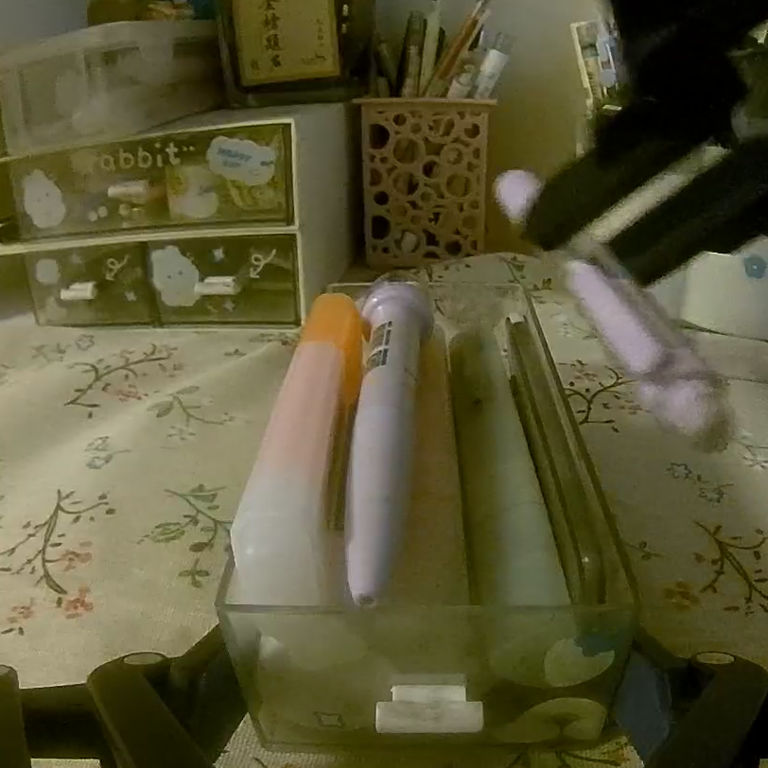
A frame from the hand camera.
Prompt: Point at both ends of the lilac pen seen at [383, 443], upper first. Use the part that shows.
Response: [404, 282] and [365, 604]

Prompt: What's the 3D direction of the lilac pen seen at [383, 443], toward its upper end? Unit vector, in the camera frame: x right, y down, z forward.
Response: (0.07, -0.48, 0.87)

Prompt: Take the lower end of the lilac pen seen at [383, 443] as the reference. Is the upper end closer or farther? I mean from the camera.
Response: farther

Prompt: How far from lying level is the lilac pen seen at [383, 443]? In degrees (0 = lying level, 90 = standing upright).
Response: 1 degree

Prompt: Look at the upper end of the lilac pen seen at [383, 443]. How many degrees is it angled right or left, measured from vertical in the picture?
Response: right by 7 degrees

